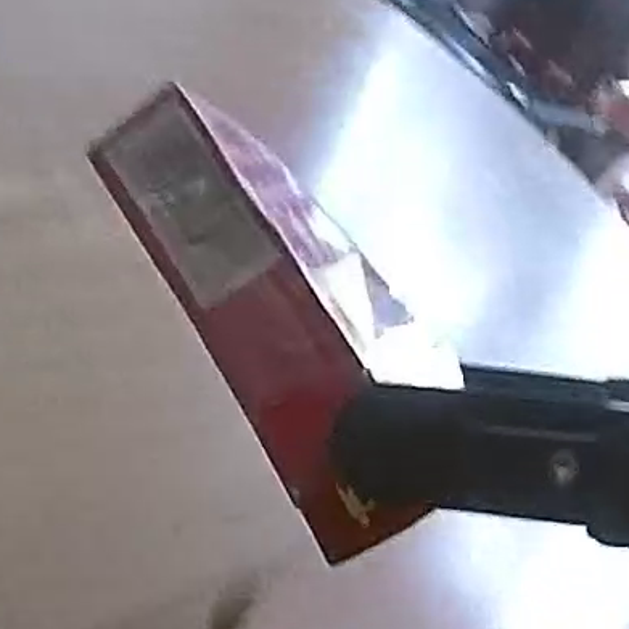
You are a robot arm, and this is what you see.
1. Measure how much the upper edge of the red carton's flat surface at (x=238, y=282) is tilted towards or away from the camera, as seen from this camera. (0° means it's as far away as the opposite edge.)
10 degrees away from the camera.
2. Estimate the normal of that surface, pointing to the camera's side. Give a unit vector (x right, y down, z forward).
[-0.04, -0.15, -0.99]
